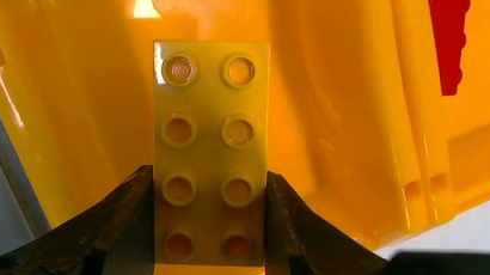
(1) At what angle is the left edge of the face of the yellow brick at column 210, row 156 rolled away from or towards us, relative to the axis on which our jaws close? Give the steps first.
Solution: Normal (right, down, forward): x=0.04, y=0.11, z=-0.99
Line between the fingertips: x=1.00, y=0.01, z=0.03
Result: Towards by 1 degree
